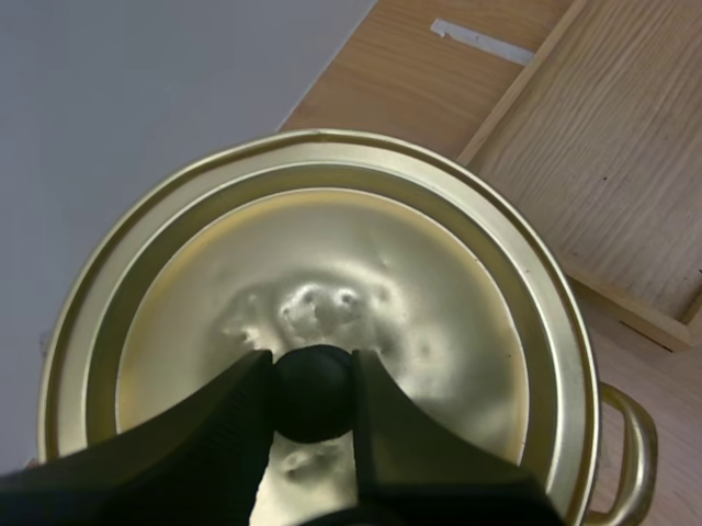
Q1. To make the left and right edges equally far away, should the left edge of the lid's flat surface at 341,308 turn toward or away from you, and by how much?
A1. turn it toward me by 3°

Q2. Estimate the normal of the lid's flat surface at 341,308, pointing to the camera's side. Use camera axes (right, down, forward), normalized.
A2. x=-0.04, y=-0.15, z=-0.99

